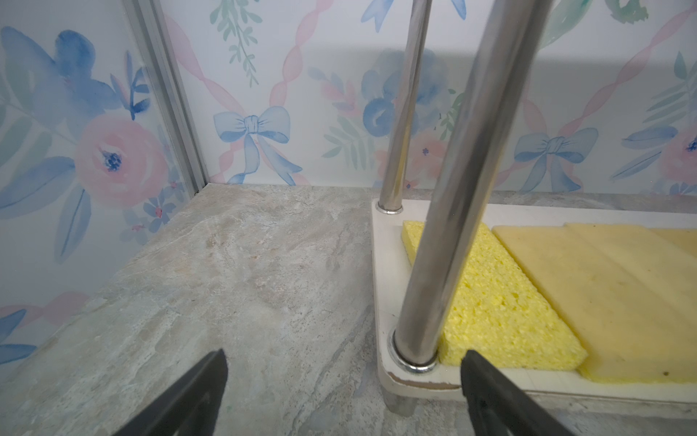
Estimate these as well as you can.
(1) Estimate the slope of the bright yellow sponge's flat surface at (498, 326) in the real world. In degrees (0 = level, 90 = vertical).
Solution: 1°
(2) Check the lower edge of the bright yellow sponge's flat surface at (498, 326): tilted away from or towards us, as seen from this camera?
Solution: towards
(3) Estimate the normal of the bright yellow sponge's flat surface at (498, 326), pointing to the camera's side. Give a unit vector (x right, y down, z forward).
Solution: x=0.04, y=-0.84, z=-0.54
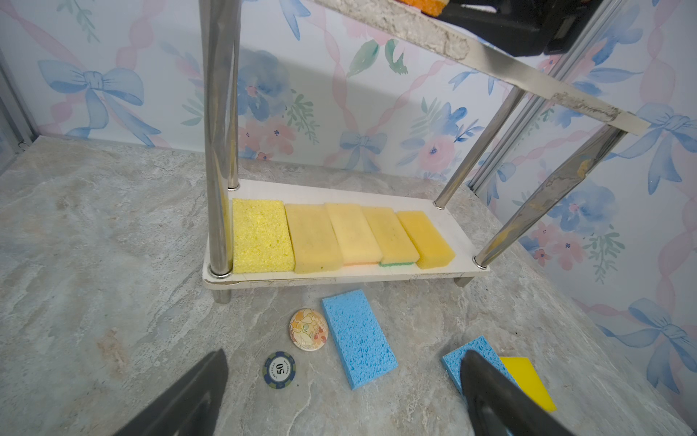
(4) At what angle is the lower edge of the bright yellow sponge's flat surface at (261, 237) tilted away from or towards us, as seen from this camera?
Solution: towards by 43°
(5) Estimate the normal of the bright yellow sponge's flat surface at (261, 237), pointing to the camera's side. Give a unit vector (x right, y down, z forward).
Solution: x=0.31, y=-0.72, z=-0.62
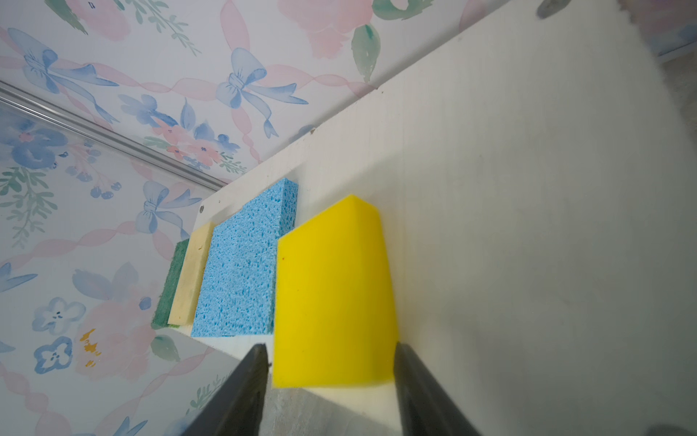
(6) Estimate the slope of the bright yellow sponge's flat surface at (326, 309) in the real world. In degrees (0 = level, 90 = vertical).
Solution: 4°
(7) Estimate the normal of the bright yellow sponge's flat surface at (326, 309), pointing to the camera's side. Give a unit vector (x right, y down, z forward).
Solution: x=-0.58, y=-0.34, z=-0.74
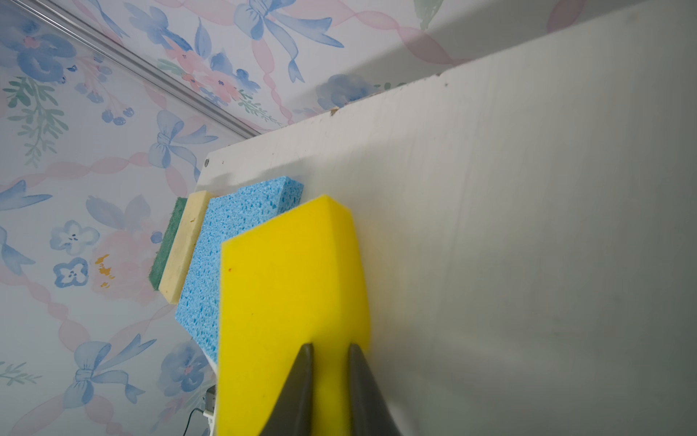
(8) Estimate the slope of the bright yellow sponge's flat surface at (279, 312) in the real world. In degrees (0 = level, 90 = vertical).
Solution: 11°
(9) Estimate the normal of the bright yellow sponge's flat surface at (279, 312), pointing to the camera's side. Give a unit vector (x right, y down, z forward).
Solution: x=-0.49, y=-0.29, z=-0.82
